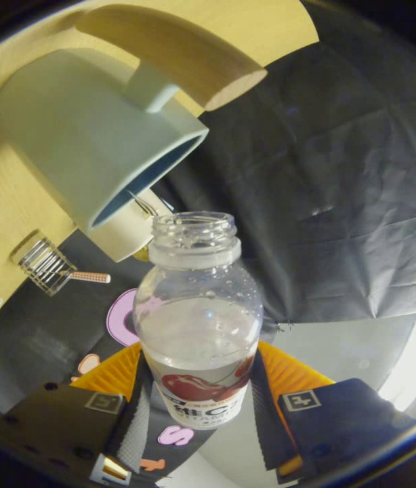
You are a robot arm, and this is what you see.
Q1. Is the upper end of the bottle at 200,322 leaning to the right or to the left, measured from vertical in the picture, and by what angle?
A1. To the left by 2°.

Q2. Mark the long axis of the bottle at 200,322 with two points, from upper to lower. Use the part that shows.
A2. 196,212 and 205,429

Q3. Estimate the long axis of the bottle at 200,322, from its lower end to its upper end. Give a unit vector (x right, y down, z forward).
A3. (-0.02, -1.00, -0.01)

